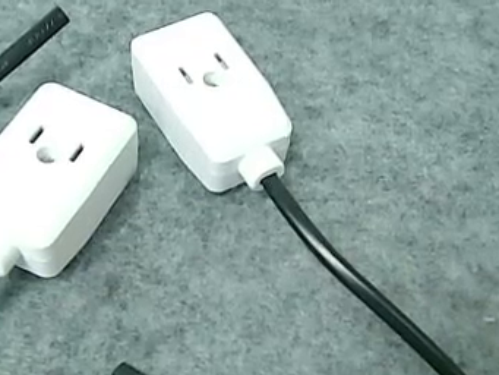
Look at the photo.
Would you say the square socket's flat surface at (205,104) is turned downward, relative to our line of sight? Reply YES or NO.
NO

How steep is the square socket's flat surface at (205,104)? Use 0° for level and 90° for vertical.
3°

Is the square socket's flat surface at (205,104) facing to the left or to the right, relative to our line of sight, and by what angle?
right by 3°

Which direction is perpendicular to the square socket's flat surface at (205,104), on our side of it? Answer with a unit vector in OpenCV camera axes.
(0.10, -0.55, -0.83)

